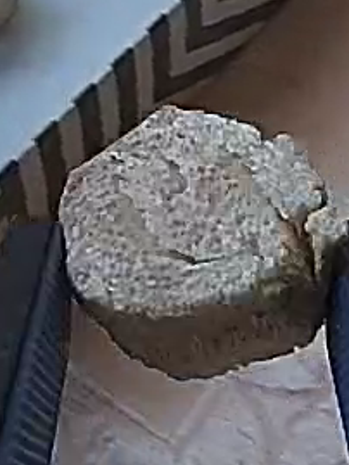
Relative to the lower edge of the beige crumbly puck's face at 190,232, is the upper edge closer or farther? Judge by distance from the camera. farther
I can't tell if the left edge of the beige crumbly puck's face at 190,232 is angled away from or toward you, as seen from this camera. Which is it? away
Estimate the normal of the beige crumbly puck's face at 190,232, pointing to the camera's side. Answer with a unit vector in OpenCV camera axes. [-0.17, -0.49, -0.85]
